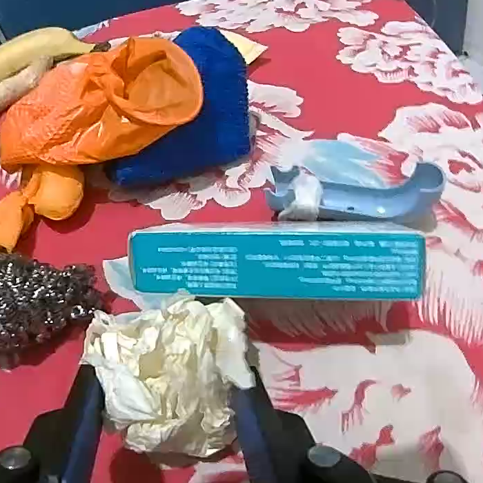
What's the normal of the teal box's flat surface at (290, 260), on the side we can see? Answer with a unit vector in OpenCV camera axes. (-0.14, 0.06, -0.99)
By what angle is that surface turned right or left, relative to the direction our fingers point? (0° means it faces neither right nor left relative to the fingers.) left by 18°
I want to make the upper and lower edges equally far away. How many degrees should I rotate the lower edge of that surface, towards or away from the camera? turn it towards the camera by 6°
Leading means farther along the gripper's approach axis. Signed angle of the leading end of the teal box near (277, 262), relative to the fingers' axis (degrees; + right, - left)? -73
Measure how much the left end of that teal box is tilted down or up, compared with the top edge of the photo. 0°
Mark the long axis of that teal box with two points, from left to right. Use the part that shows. (128, 263) and (425, 261)
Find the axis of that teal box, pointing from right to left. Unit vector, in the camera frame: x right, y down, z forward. (-0.99, 0.02, 0.14)
